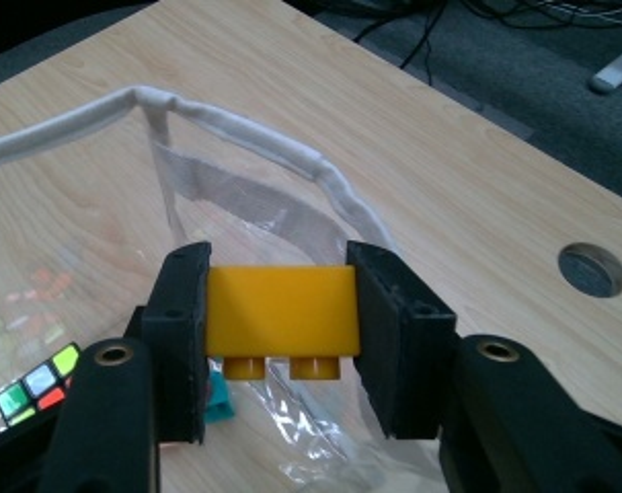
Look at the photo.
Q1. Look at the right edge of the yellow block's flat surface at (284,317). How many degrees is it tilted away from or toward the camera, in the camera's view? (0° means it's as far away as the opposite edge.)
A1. 7° away

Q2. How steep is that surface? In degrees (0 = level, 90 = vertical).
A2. 14°

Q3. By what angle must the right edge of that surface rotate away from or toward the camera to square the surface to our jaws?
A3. Turn it 1° toward the camera

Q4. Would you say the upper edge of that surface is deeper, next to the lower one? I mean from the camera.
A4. Yes

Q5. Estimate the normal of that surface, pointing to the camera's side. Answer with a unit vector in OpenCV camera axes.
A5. x=0.18, y=-0.29, z=-0.94

